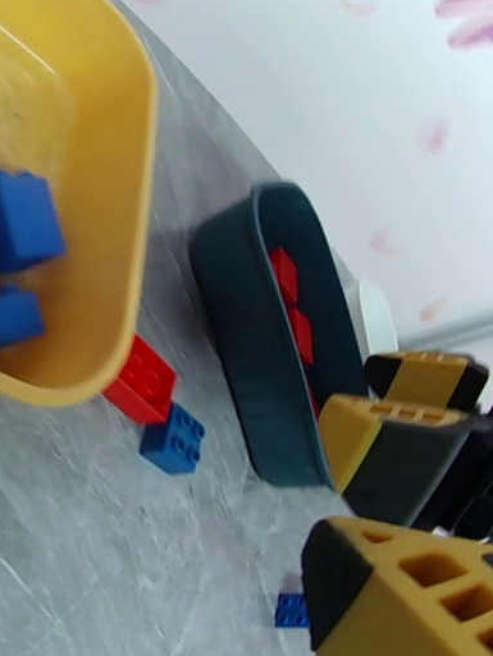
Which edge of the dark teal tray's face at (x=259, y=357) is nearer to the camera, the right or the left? The right edge.
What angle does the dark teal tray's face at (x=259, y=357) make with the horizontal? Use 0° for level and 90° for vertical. 81 deg.
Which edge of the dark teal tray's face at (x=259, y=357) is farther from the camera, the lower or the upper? The lower edge.
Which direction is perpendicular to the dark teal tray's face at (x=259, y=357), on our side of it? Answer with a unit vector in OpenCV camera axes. x=-0.52, y=0.26, z=-0.81
